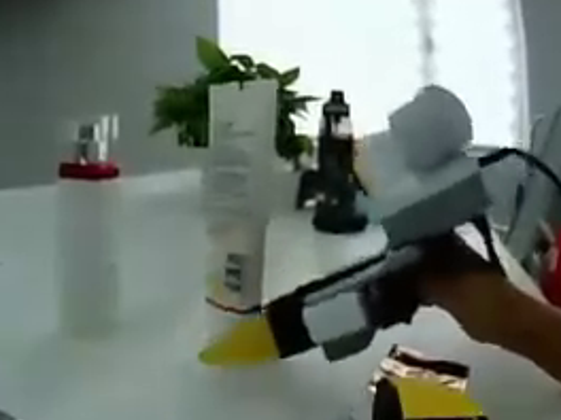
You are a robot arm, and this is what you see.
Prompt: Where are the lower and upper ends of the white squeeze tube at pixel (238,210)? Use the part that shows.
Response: (226,339) and (243,80)

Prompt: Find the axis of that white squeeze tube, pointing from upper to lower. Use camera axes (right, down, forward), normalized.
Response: (-0.07, 1.00, 0.06)

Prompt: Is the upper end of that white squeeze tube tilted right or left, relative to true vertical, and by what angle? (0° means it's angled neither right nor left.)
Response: Right by 1°.

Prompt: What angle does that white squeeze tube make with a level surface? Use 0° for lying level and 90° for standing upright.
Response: 85°.

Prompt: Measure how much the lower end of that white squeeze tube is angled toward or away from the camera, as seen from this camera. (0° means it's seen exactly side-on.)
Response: Away from the camera by 4°.

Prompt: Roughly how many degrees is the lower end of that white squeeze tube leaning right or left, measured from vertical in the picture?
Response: Left by 4°.

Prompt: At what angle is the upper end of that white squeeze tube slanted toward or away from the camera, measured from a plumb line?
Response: Away from the camera by 5°.

